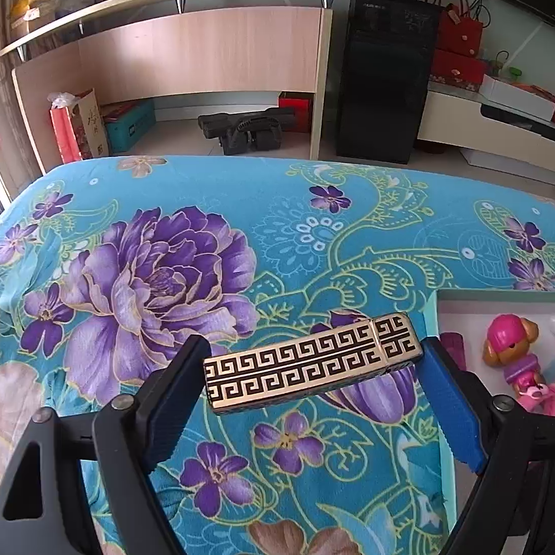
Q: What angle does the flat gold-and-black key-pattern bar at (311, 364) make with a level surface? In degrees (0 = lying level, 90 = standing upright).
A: 7 degrees
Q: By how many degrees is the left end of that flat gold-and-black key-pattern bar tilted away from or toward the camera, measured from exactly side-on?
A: toward the camera by 4 degrees
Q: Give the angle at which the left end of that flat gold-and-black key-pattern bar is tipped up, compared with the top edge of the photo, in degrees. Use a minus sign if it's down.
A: -16
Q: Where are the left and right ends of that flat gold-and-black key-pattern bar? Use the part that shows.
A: (205, 391) and (415, 329)
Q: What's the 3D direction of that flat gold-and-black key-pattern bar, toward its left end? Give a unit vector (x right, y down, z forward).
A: [-0.97, 0.26, -0.04]
